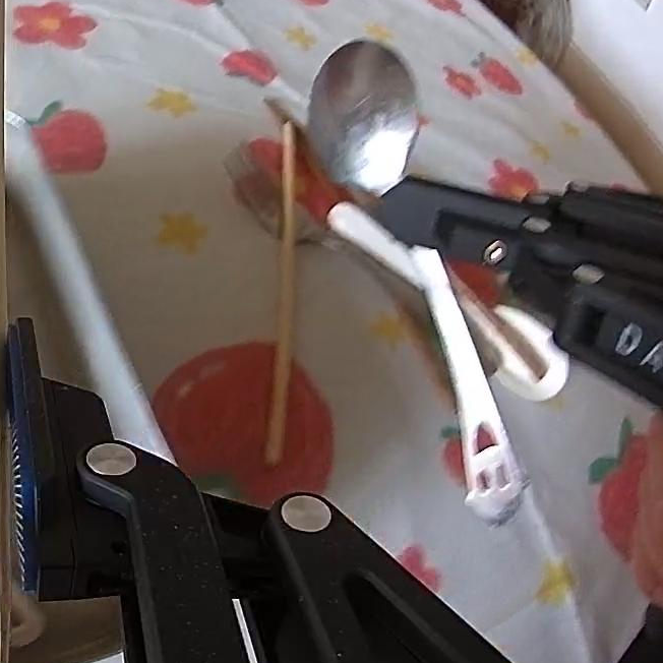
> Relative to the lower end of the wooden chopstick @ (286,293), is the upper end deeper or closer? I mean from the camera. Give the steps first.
Ends: upper (286,119); lower (271,466)
Axis, lower to upper (right, down, forward): x=-0.01, y=-0.86, z=0.52
Result: Deeper
